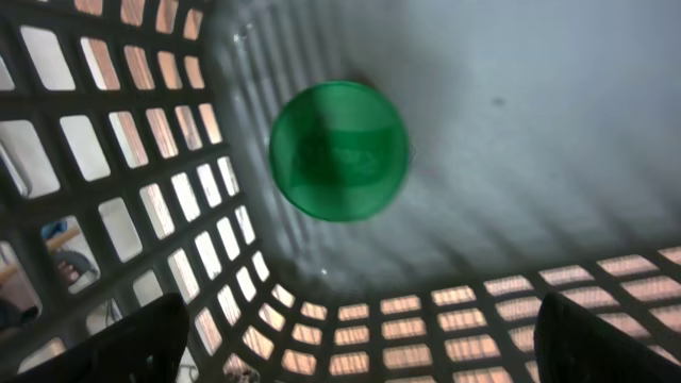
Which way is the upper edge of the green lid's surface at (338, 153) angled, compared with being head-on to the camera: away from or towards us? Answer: Towards us
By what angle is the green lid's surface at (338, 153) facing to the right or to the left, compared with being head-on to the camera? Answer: To the left by 5°
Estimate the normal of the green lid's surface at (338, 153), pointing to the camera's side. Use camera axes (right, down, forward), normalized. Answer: x=-0.08, y=0.28, z=-0.96
